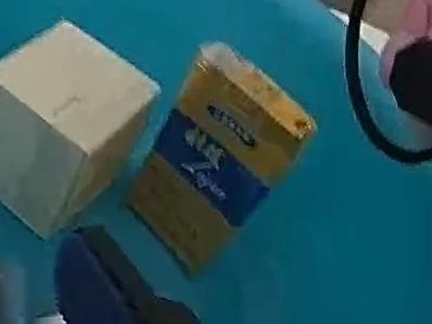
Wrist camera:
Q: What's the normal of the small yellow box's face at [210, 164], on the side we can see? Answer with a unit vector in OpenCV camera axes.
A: x=-0.43, y=0.37, z=-0.82
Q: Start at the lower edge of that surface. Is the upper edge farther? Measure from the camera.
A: no
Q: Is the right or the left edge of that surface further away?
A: left
